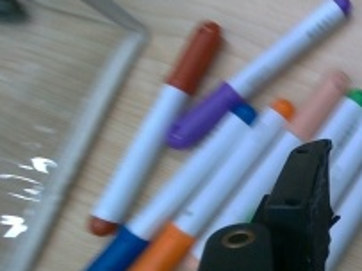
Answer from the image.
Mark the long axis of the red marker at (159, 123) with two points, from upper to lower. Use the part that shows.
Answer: (215, 23) and (96, 234)
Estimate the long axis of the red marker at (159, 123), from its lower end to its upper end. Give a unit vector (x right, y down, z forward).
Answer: x=0.45, y=-0.89, z=0.04
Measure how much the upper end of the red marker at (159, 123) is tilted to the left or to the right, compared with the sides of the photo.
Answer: 29 degrees right
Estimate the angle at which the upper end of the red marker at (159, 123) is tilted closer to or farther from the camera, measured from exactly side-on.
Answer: 3 degrees farther
